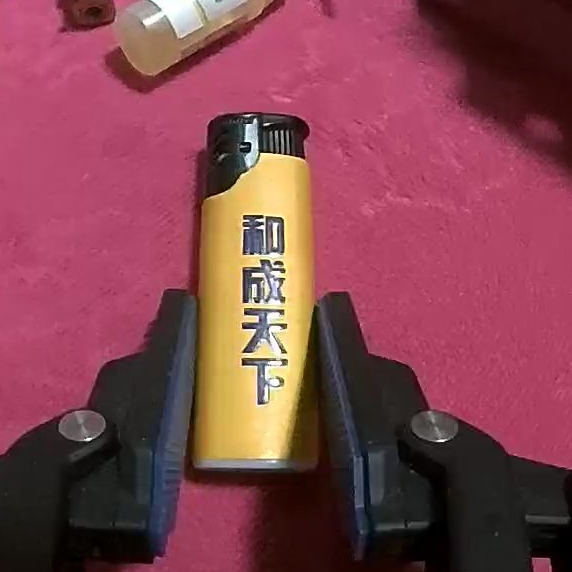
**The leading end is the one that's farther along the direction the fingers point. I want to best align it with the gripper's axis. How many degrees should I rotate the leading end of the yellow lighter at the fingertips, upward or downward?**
Turn it 41 degrees down.

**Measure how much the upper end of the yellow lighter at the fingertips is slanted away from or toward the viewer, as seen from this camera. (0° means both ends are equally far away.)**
24 degrees away.

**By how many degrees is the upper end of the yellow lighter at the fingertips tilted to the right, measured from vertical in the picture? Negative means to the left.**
0

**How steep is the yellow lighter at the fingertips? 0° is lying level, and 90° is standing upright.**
1 degree.

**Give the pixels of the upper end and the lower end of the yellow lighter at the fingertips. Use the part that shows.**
(255, 113) and (253, 470)

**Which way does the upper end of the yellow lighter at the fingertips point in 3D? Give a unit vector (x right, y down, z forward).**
[-0.02, -0.92, 0.39]

